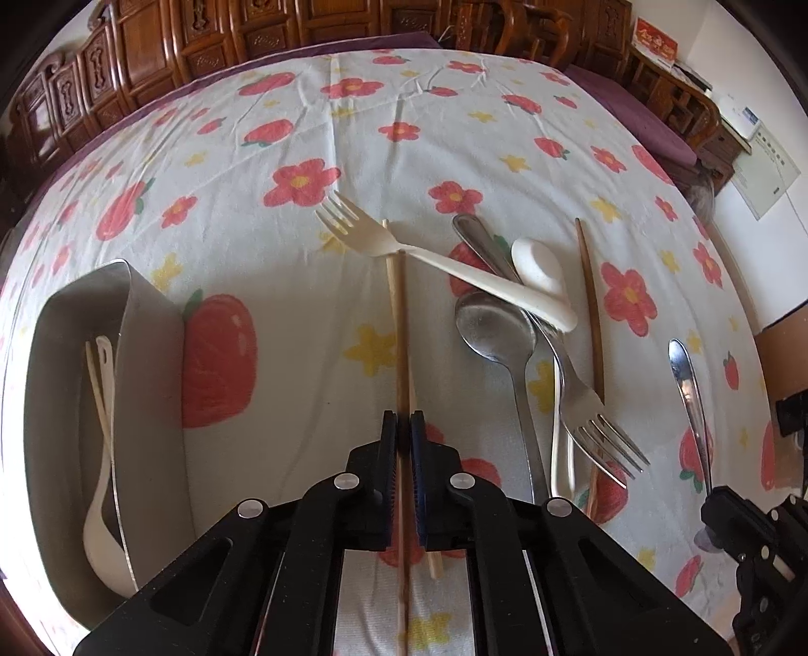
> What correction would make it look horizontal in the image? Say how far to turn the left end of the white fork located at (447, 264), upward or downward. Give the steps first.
Ends: left (313, 217); right (576, 323)
Result: turn it 22° downward
